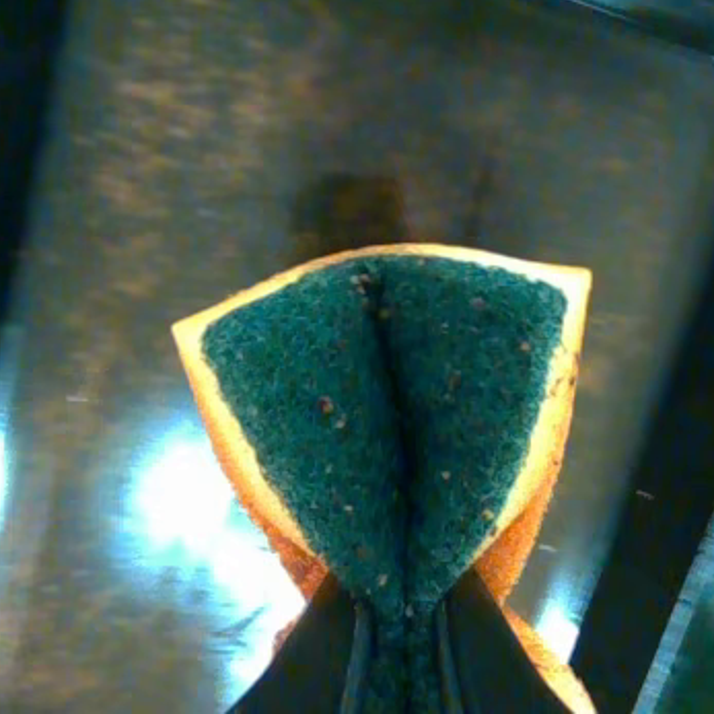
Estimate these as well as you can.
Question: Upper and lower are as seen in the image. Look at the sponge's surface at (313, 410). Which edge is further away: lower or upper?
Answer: upper

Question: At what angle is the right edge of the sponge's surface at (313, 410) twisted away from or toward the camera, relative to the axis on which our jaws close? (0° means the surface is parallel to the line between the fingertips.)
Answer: toward by 3 deg

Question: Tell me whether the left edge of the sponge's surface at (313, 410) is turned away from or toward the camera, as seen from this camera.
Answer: away

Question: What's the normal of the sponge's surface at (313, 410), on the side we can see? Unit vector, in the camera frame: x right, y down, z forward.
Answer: (-0.10, -0.42, -0.90)

